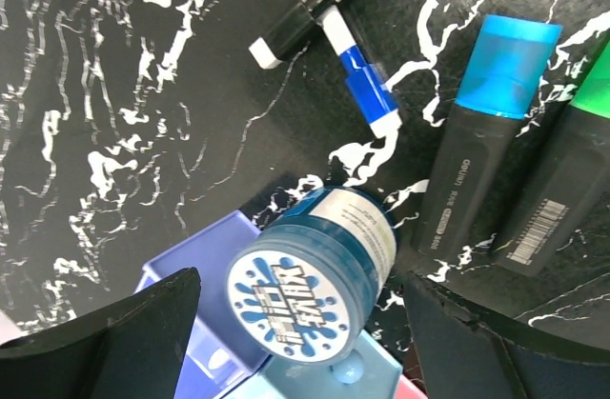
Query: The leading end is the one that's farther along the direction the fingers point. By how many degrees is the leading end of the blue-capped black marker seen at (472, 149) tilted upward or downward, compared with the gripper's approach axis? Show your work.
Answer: Ends: upper (522, 19); lower (431, 256)
Axis, lower to upper (right, down, forward): [0.11, -0.87, -0.49]
Fingers: [0.01, -0.70, 0.71]
Result: 75 degrees up.
